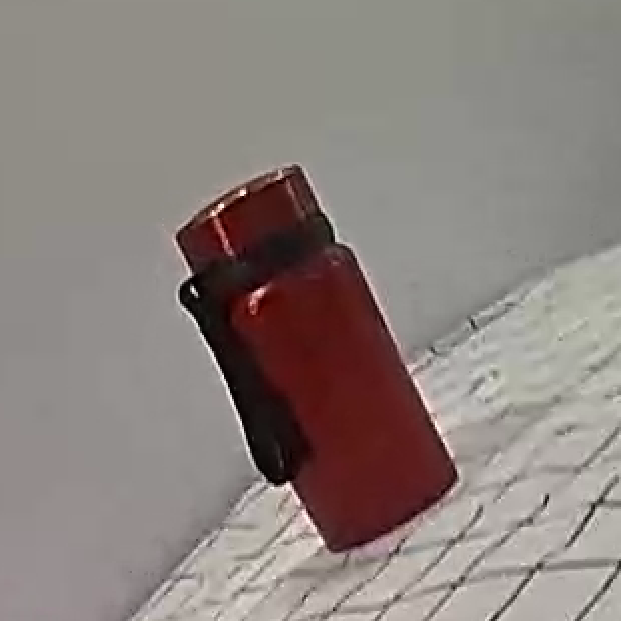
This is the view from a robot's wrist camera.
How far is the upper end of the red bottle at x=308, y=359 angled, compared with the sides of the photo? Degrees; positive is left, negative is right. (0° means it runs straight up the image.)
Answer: 27
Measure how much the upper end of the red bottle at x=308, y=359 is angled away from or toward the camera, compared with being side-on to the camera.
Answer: 5° toward
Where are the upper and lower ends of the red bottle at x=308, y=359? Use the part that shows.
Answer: x=226, y=193 and x=395, y=526
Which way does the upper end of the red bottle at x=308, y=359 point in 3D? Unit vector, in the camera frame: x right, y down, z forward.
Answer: [-0.47, -0.88, -0.06]
